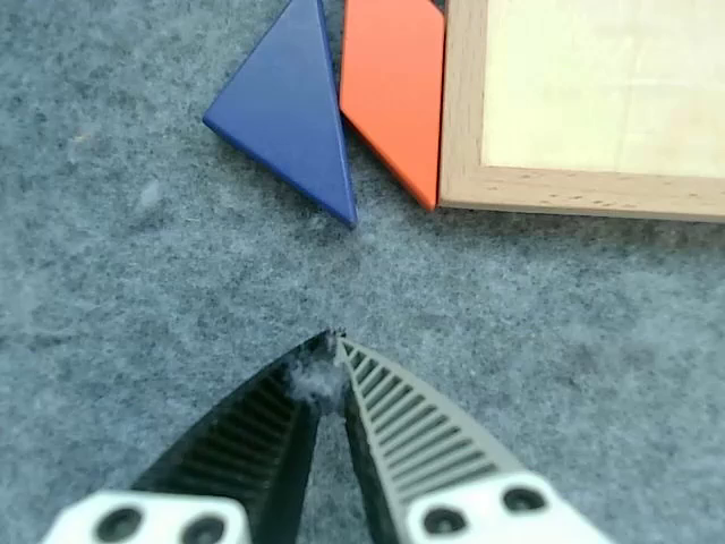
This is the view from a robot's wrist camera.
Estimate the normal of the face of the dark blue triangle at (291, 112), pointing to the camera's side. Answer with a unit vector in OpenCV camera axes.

x=-0.02, y=-0.09, z=-1.00

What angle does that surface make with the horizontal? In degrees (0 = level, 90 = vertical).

2°

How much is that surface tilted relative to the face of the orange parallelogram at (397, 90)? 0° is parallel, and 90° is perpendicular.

1°

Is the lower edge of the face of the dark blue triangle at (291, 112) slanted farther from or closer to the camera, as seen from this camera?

closer

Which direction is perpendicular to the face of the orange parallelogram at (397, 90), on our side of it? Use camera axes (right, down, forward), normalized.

x=-0.01, y=-0.07, z=-1.00

